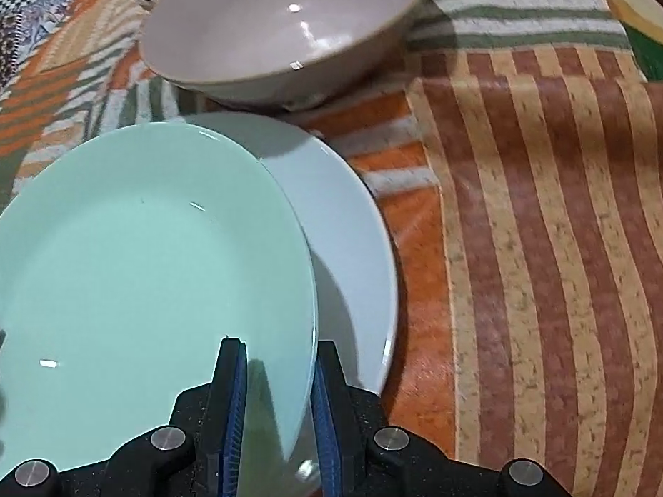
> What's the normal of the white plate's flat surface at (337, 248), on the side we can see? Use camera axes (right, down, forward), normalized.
(-0.25, -0.39, -0.89)
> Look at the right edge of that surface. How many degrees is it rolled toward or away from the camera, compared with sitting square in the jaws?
22 degrees toward.
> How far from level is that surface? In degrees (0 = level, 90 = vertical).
6 degrees.
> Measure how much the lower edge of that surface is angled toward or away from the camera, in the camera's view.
23 degrees toward.
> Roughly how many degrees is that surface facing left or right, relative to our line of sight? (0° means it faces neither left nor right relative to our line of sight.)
15 degrees left.
